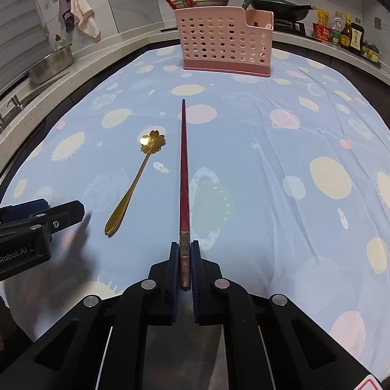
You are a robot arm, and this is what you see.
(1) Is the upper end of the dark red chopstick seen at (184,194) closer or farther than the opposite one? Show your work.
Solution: Ends: upper (183,99); lower (185,290)
Axis, lower to upper (right, down, forward): [-0.04, -0.81, 0.59]
Result: Farther
